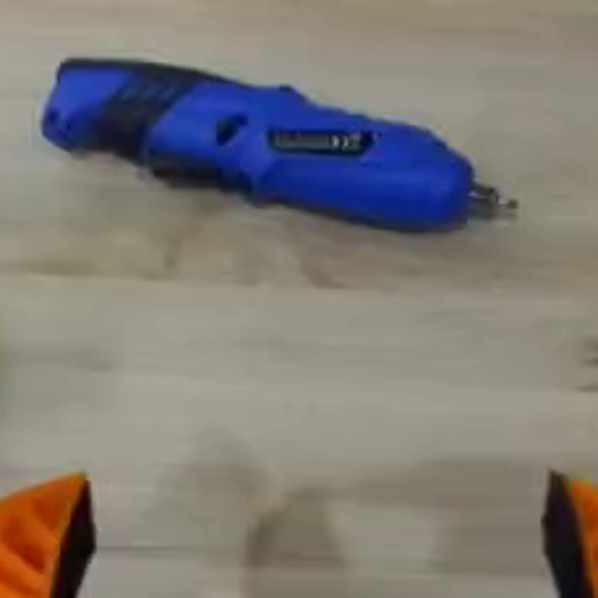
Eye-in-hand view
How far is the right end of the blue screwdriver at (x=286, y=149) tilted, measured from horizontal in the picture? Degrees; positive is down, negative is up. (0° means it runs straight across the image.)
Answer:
14
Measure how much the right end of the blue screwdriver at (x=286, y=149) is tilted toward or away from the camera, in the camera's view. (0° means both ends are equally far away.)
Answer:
9° toward
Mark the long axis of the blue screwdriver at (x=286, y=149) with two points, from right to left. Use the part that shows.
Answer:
(x=514, y=208) and (x=47, y=88)
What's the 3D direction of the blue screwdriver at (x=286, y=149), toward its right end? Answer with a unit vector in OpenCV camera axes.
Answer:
x=0.96, y=0.25, z=-0.10
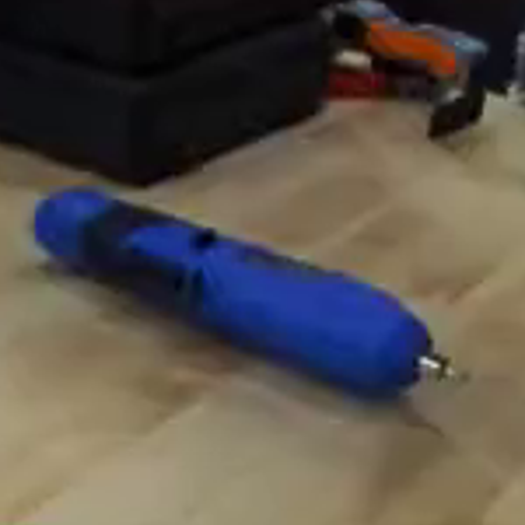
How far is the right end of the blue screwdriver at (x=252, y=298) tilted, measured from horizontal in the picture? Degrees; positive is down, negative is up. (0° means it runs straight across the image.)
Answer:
22
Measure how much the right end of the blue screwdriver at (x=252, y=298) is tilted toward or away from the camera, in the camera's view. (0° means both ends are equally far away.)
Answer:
32° toward
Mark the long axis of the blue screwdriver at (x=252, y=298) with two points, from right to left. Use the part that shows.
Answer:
(x=452, y=379) and (x=37, y=211)
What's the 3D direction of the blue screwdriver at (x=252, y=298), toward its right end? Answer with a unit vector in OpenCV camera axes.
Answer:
x=0.80, y=0.29, z=-0.52
